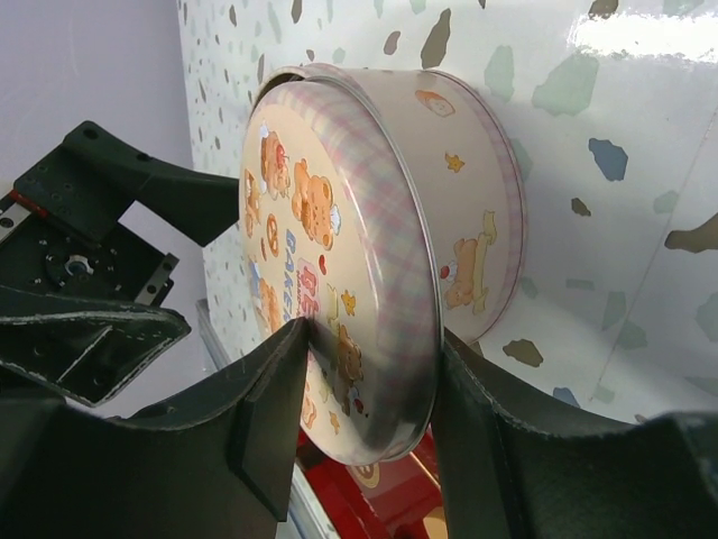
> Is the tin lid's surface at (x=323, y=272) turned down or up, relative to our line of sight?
Down.
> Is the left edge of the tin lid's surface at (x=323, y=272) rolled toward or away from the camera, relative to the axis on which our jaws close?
Away from the camera.
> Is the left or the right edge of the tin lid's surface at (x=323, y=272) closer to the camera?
The right edge.
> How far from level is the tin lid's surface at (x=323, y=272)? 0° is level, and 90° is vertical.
1°.
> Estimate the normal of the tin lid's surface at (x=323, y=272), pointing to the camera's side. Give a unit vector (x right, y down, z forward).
(-0.84, 0.19, -0.50)
